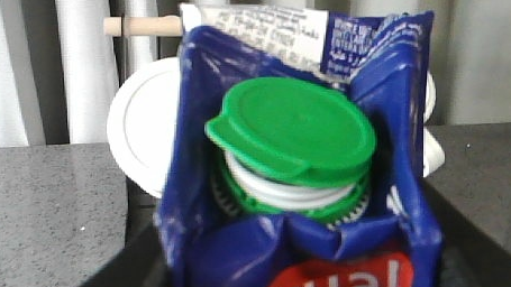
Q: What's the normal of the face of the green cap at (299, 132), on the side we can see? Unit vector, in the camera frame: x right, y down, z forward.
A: x=0.15, y=-0.77, z=-0.62
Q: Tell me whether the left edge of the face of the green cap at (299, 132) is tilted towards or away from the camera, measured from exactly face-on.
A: Towards the camera.
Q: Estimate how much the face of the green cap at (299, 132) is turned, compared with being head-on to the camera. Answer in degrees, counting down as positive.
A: -53
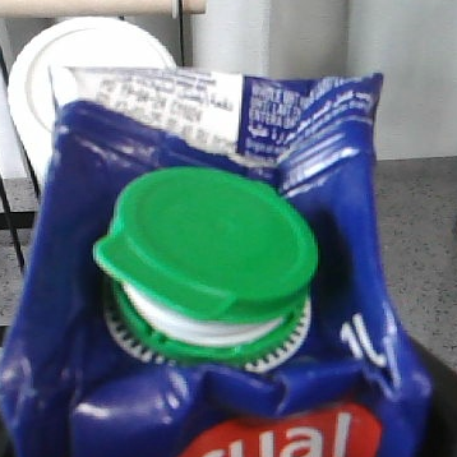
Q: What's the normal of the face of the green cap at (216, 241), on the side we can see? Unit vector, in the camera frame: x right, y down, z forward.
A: x=0.21, y=-0.73, z=-0.65
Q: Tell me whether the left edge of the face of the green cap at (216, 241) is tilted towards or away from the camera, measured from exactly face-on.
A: Towards the camera.
